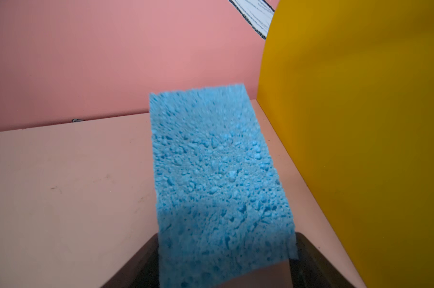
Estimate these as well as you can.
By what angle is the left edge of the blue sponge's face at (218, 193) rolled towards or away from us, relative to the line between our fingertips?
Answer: Towards us by 4°.
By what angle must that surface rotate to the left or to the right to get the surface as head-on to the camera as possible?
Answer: Turn it to the left by 2°.
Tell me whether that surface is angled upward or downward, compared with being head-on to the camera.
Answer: Upward.
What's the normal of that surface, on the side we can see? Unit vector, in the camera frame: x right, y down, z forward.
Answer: (0.02, -0.55, -0.84)
